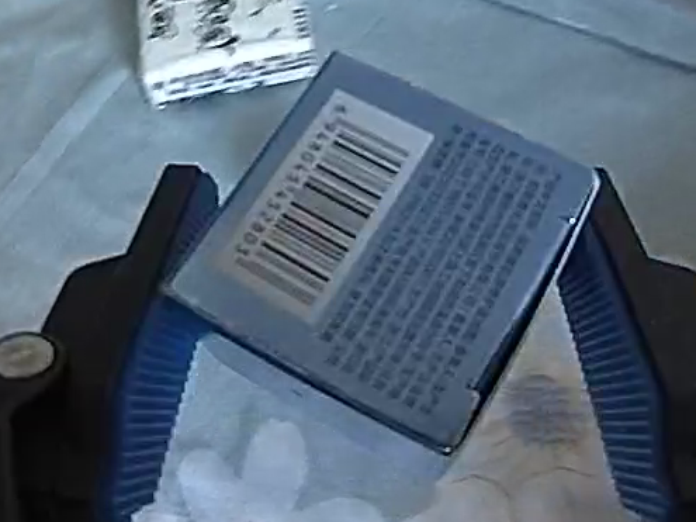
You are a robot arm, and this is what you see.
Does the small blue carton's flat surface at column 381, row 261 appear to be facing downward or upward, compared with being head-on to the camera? up
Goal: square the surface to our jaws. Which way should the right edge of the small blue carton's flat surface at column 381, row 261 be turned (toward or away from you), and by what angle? turn it toward me by 1 deg
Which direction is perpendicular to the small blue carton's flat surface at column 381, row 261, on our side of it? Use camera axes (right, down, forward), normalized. [-0.01, -0.37, -0.93]
